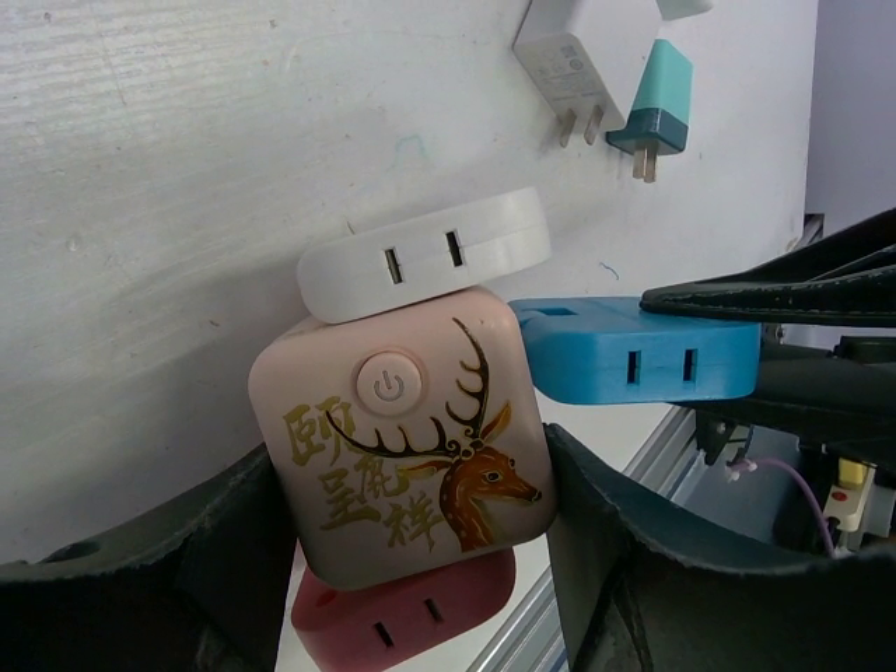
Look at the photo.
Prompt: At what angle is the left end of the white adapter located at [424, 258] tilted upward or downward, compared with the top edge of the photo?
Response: down by 16°

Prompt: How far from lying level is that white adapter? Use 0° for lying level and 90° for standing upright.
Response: 37°

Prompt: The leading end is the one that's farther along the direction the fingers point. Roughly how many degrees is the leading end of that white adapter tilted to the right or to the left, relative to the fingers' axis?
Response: right by 75°

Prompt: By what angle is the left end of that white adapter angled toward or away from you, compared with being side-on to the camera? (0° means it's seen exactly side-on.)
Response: toward by 4°

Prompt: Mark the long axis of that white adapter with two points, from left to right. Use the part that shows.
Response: [301, 293] and [546, 224]

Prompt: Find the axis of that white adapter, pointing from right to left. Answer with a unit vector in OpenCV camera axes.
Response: x=-0.96, y=0.28, z=-0.06

